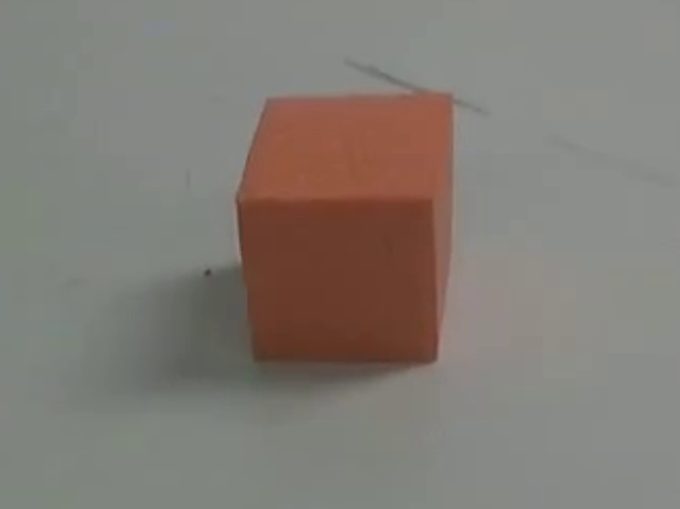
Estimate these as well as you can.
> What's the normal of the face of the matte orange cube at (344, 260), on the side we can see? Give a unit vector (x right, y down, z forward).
[-0.11, 0.58, -0.81]
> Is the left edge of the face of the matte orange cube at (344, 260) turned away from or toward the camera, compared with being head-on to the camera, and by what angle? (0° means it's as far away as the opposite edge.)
7° away from the camera
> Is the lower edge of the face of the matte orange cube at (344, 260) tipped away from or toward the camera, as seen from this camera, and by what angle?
36° away from the camera
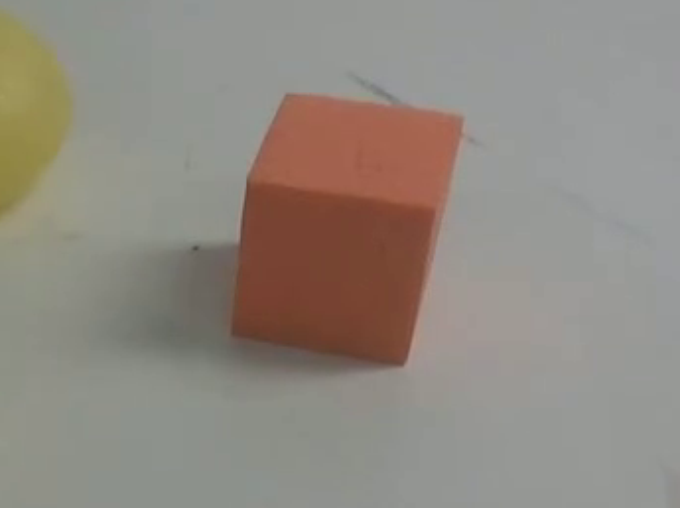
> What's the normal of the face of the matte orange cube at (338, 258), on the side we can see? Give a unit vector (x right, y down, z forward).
[-0.16, 0.54, -0.83]
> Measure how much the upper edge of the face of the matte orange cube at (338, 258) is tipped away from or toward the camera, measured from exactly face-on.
33° toward the camera
